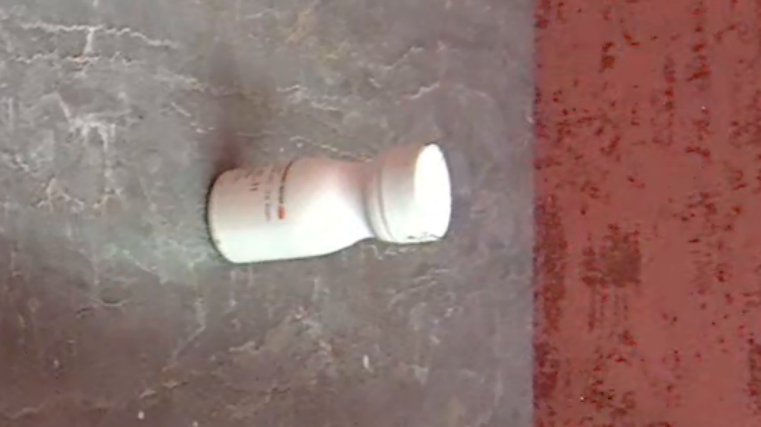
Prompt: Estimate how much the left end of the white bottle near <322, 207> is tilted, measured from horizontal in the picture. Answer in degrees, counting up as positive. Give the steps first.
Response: Ends: left <208, 223>; right <450, 189>
Result: -8

